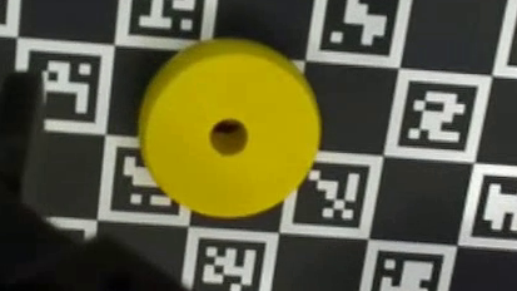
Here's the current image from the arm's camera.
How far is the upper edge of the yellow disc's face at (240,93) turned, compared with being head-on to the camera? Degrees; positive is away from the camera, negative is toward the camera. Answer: -22
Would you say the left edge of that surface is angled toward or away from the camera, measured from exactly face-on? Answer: Toward
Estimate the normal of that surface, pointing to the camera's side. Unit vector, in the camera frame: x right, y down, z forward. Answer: x=0.16, y=0.42, z=-0.89
